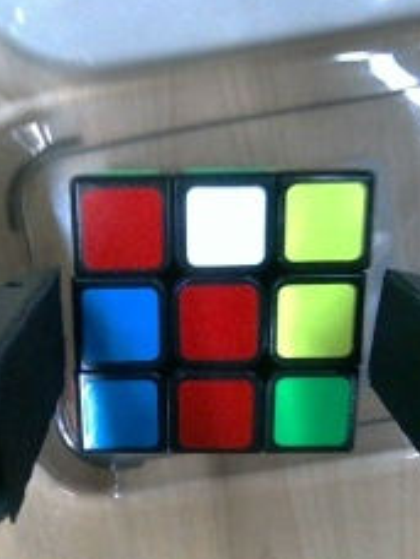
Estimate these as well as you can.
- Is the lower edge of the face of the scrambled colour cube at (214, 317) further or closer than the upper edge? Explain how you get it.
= Normal (right, down, forward): x=0.06, y=0.17, z=-0.98
Result: Further
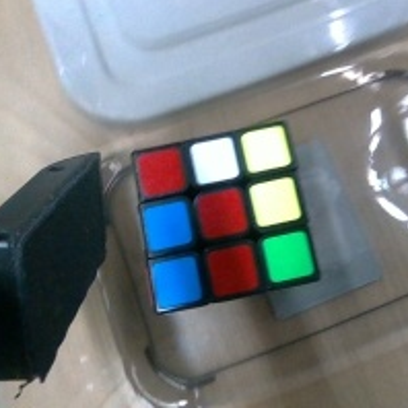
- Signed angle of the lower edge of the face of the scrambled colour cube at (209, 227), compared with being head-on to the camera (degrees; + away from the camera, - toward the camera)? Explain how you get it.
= Normal (right, down, forward): x=-0.07, y=-0.13, z=-0.99
Result: -4
